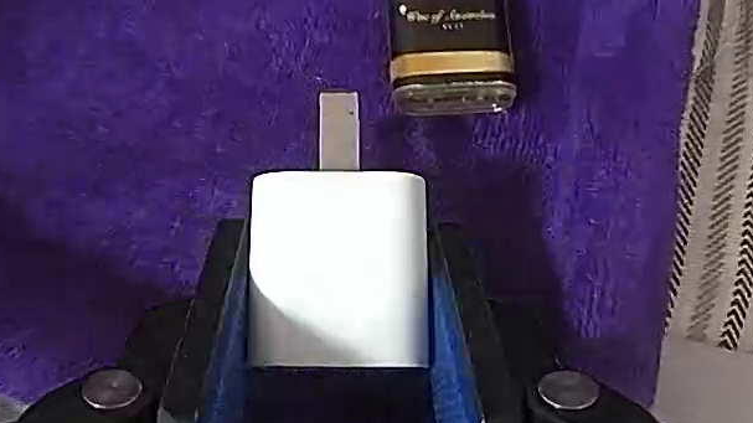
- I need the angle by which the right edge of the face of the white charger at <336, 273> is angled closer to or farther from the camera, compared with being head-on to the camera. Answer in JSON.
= {"direction": "closer", "degrees": 8}
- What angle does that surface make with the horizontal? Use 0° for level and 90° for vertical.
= 5°
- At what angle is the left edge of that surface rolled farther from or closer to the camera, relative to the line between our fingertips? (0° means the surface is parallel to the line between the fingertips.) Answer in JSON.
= {"direction": "farther", "degrees": 7}
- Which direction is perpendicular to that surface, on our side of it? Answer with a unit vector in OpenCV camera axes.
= x=-0.08, y=-0.13, z=-0.99
